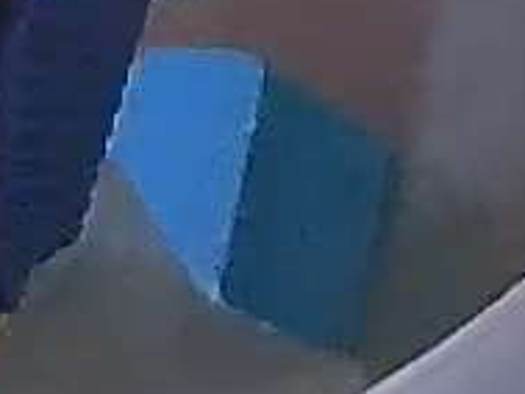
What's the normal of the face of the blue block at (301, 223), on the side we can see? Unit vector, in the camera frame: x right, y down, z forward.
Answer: x=0.85, y=0.05, z=-0.52
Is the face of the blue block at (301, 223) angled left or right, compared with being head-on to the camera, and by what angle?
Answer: right by 60 degrees
